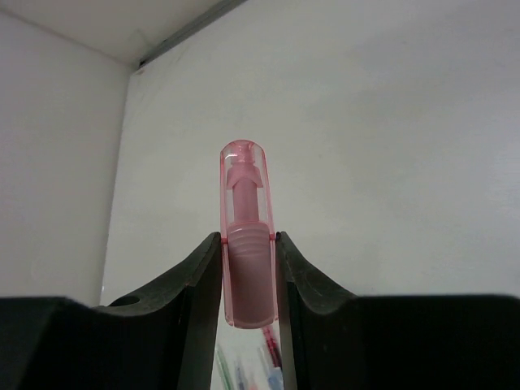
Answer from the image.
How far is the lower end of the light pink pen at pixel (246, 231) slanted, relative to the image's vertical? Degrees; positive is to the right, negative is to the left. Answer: 2
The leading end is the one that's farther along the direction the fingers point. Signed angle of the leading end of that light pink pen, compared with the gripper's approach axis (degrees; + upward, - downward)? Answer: 29
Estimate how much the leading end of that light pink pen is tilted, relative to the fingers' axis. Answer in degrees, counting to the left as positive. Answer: 2
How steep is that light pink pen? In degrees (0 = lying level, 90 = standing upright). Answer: 1°
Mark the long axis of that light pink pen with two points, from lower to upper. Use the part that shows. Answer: (249, 328) and (242, 140)
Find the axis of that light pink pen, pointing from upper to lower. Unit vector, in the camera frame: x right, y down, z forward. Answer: (0.04, 0.98, -0.20)
